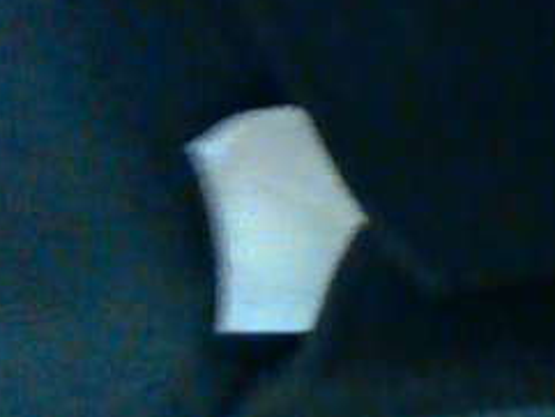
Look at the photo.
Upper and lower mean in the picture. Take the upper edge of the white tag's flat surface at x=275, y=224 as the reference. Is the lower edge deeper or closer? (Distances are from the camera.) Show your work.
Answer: Normal (right, down, forward): x=-0.27, y=0.42, z=-0.86
Result: deeper
